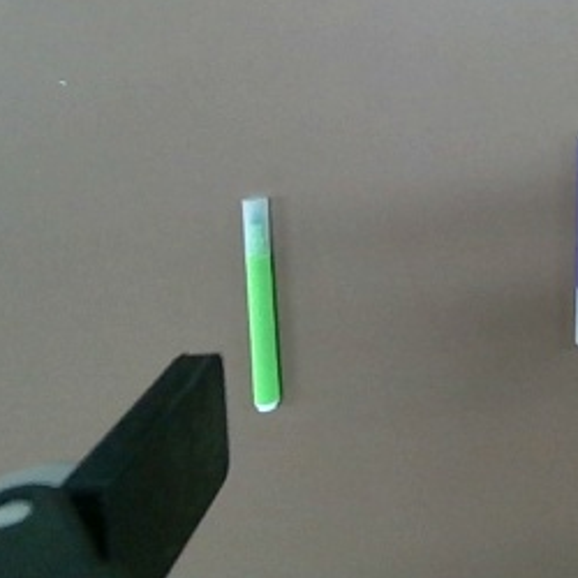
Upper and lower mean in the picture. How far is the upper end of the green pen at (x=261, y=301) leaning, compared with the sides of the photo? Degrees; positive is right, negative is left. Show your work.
Ends: upper (x=254, y=197); lower (x=268, y=410)
Result: -4
